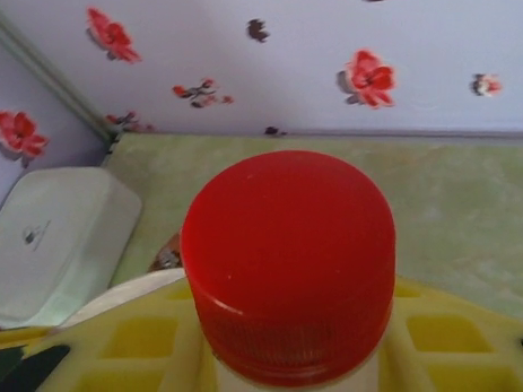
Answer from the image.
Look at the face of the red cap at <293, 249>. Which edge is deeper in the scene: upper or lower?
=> the upper edge
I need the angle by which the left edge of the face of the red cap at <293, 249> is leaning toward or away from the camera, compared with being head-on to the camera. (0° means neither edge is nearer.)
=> away from the camera by 4 degrees
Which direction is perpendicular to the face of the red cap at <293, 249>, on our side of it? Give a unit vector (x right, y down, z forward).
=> x=-0.10, y=-0.66, z=-0.74
